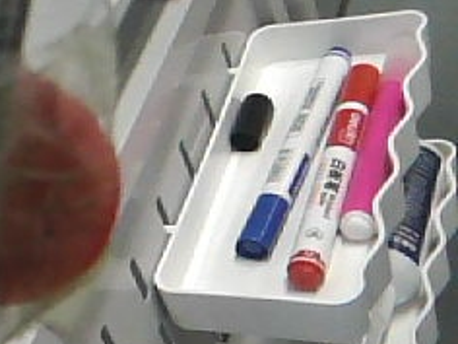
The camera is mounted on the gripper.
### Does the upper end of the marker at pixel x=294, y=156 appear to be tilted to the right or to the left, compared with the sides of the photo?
Right

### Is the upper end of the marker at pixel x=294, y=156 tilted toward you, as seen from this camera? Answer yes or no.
No

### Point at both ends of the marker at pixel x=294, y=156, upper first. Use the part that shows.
x=342, y=47 and x=248, y=259

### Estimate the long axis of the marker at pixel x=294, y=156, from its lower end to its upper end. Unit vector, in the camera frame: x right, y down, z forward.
x=0.29, y=-0.65, z=0.71

